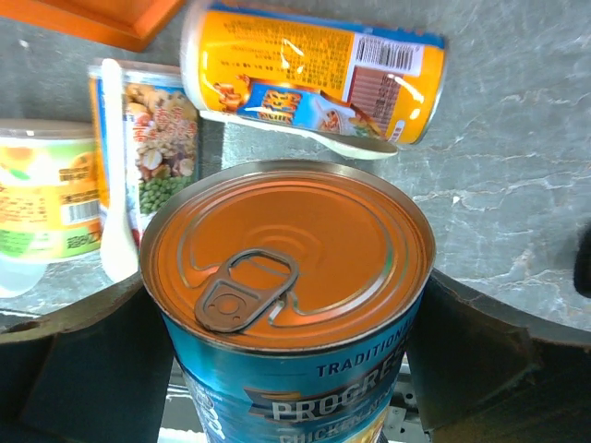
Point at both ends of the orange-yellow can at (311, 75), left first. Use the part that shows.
(181, 52) and (438, 99)
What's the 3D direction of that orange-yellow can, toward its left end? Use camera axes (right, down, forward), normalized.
x=-0.98, y=-0.20, z=0.04
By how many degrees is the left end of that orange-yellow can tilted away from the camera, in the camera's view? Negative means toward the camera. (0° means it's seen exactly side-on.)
5
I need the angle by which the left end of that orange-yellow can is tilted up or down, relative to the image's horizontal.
10° up.
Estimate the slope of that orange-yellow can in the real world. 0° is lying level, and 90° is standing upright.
0°.
